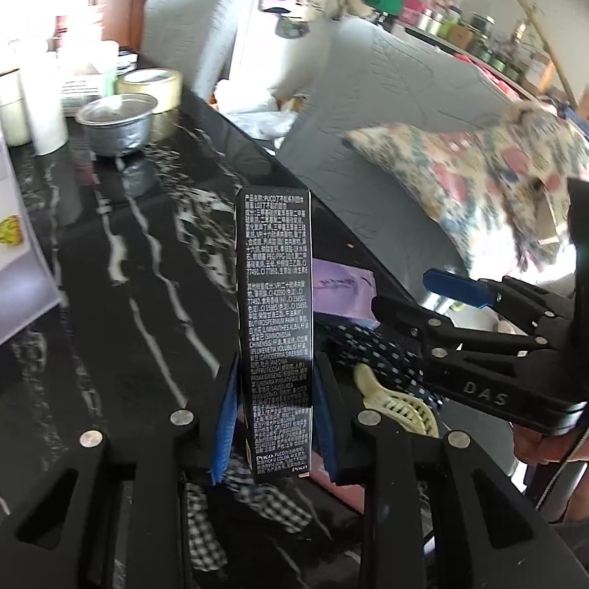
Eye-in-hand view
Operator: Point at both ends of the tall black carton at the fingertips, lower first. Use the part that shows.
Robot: (x=281, y=480) and (x=271, y=186)
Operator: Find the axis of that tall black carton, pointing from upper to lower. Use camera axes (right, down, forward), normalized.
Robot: x=0.03, y=0.99, z=0.12
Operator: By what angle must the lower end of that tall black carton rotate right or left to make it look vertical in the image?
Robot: turn it 2° left
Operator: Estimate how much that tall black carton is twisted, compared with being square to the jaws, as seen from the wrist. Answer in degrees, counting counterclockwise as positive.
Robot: 2
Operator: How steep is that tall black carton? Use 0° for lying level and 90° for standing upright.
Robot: 39°
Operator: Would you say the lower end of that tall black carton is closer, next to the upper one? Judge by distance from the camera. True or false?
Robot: false
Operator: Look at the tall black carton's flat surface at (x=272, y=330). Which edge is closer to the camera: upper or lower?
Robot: the upper edge
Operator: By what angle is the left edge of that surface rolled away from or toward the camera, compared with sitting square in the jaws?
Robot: 16° toward the camera
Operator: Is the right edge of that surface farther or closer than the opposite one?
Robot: farther
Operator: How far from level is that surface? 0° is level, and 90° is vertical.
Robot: 39°
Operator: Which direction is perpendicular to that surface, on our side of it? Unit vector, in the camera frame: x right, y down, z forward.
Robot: x=0.36, y=0.10, z=-0.93
